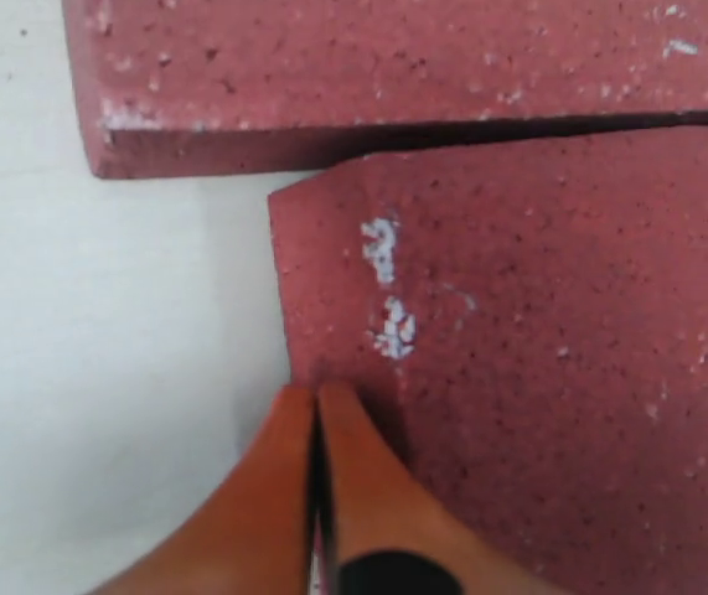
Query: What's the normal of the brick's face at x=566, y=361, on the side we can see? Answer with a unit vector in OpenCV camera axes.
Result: (0.43, -0.05, -0.90)
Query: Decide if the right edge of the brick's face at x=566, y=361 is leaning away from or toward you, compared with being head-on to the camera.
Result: away from me
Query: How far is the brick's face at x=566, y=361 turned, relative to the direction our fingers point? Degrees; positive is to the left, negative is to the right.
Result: -24
